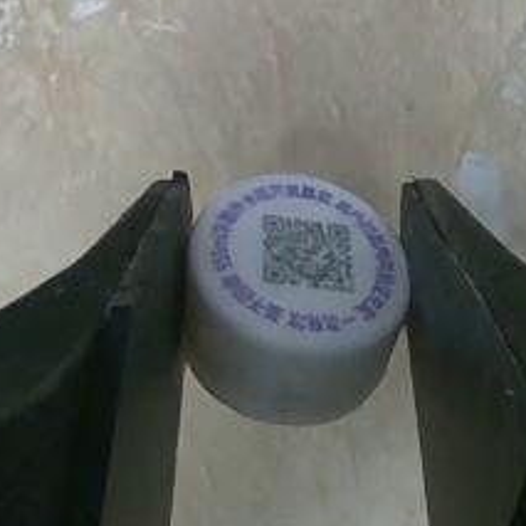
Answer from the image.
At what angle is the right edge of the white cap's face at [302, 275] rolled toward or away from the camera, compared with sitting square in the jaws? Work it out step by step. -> Normal (right, down, forward): [0.14, -0.59, -0.79]
Line between the fingertips: [1.00, 0.00, -0.03]
Result: 10 degrees away
